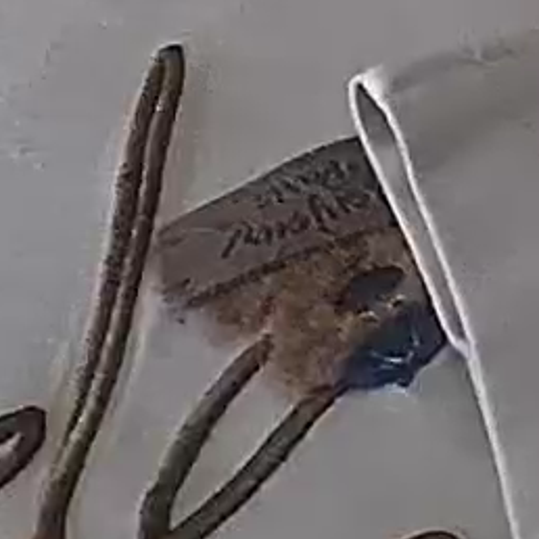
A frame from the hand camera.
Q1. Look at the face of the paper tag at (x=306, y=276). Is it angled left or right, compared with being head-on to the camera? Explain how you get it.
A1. Normal (right, down, forward): [-0.37, -0.63, -0.68]
Result: left

